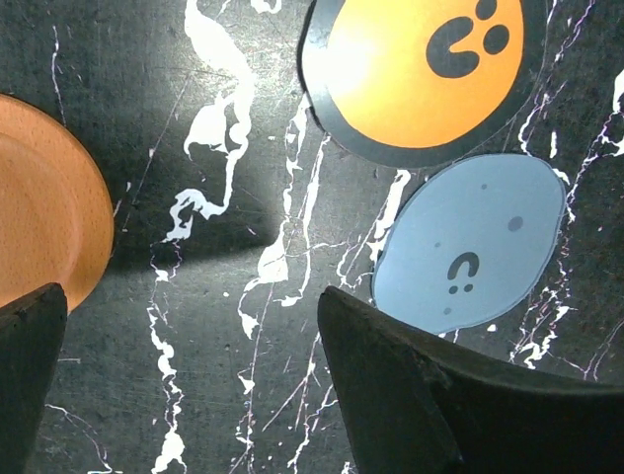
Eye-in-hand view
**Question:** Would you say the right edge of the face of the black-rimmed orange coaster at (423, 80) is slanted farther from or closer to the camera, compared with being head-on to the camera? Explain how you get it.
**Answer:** Normal (right, down, forward): (0.37, 0.38, -0.85)
Result: farther from the camera

